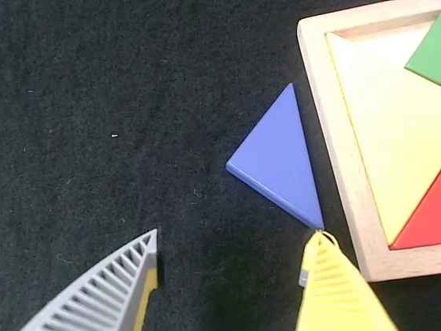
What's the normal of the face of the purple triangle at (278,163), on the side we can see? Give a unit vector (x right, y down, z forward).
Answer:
[-0.04, -0.34, -0.94]
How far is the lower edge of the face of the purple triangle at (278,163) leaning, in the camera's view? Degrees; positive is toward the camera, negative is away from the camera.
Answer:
21
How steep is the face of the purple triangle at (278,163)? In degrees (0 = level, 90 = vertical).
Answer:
1 degree
